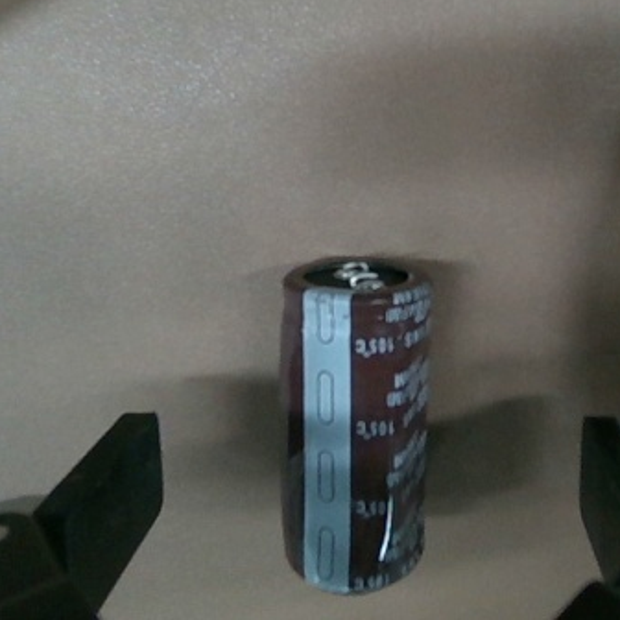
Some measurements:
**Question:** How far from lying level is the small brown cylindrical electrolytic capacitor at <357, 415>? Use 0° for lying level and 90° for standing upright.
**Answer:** 0 degrees.

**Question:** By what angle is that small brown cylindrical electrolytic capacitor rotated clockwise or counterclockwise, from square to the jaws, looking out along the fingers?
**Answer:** Clockwise by 2 degrees.

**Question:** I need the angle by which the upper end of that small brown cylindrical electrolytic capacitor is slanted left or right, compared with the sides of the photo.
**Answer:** 0 degrees.

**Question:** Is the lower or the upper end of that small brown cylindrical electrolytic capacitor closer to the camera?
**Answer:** The upper end.

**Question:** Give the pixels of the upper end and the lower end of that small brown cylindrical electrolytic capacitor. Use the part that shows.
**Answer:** <357, 259> and <358, 593>

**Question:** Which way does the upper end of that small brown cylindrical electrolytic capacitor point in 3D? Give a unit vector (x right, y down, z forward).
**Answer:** [-0.02, -0.95, -0.32]

